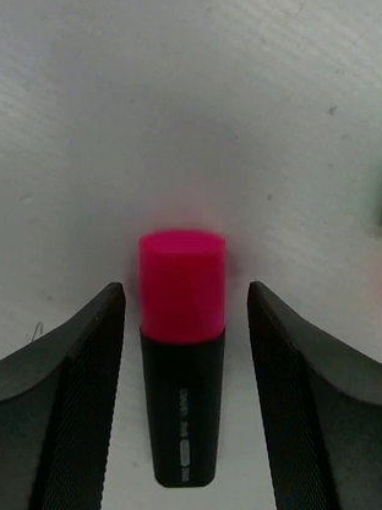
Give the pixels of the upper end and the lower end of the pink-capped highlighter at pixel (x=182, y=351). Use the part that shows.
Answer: (x=179, y=230) and (x=185, y=487)
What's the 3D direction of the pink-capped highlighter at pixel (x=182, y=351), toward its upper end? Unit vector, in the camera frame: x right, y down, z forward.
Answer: (-0.01, -0.88, -0.48)
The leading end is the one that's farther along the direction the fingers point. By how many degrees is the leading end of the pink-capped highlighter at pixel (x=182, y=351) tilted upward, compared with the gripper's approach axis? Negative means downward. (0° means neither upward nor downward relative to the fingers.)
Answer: 65
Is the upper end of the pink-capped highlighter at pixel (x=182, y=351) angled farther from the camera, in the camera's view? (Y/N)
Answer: N
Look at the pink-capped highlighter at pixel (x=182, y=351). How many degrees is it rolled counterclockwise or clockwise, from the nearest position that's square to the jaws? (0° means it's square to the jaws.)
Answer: Counterclockwise by 1 degree
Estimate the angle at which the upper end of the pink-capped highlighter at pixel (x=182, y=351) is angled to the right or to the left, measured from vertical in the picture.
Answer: To the left by 1 degree
